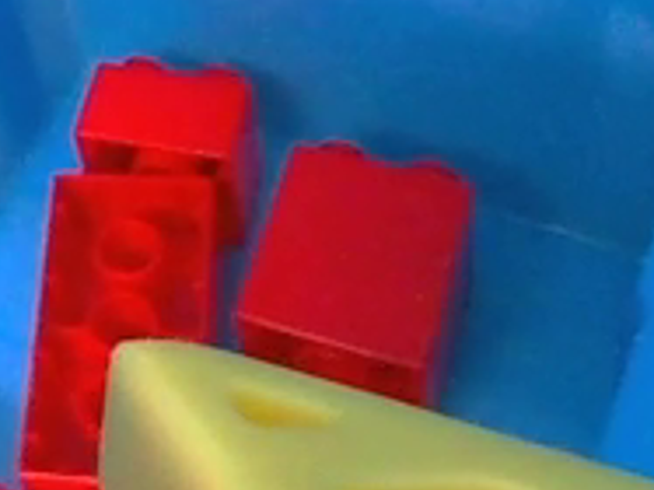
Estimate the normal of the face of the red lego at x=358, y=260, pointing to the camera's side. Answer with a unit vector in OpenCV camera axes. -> x=-0.05, y=-0.53, z=-0.85
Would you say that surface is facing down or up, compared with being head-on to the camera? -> Up.
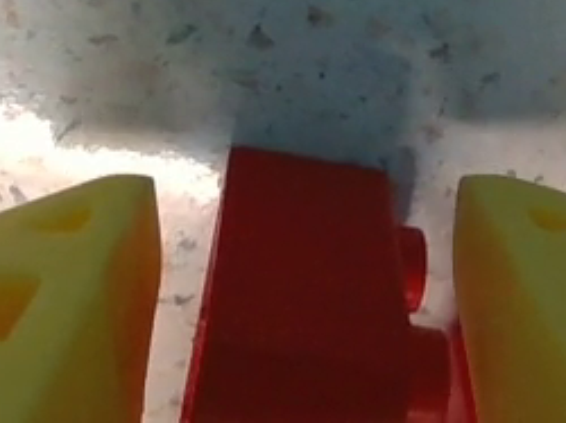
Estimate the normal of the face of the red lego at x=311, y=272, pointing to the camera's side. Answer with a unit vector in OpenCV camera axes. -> x=0.11, y=-0.79, z=-0.60
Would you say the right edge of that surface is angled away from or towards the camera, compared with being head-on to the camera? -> Away.
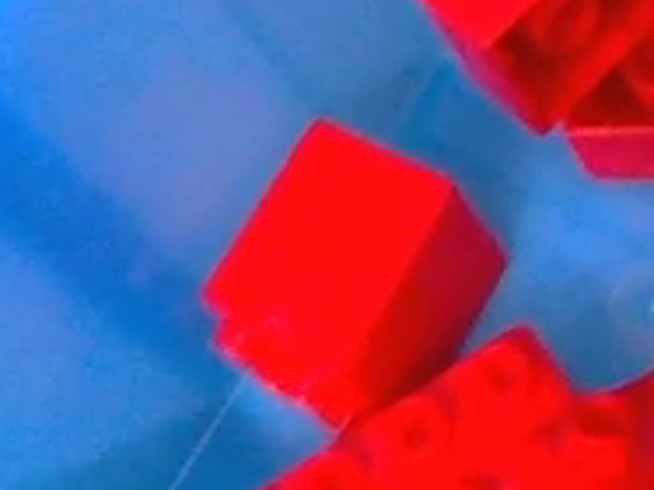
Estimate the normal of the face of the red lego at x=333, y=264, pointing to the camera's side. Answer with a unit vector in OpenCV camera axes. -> x=-0.36, y=-0.37, z=-0.86
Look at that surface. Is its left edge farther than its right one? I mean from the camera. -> Yes.
